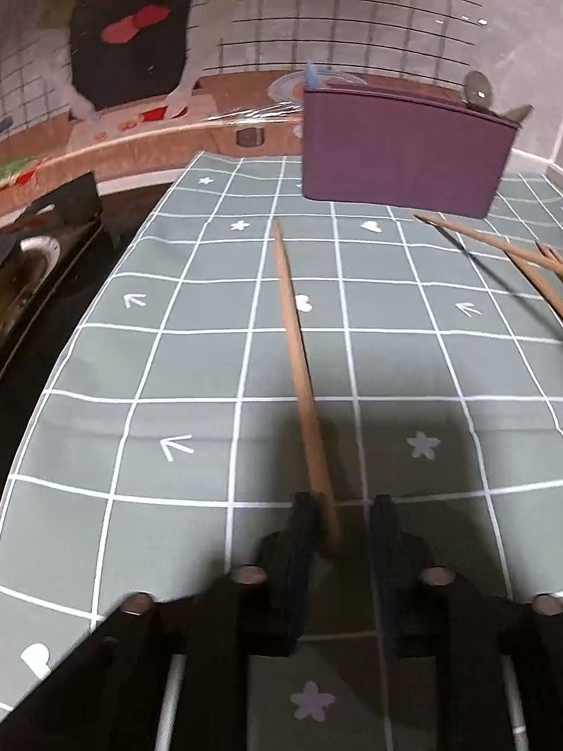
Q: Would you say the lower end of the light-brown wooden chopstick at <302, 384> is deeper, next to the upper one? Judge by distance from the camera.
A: No
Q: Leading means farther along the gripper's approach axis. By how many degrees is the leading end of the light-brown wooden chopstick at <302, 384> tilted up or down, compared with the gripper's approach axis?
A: 39° up
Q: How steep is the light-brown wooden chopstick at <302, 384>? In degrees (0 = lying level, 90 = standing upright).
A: 1°
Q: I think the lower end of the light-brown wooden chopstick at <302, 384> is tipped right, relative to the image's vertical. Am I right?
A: Yes
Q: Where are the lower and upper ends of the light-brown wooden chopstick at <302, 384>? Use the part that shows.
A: <334, 550> and <275, 218>
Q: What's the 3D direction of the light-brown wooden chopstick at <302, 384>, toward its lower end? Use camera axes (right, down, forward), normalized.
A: (0.10, 0.74, -0.66)
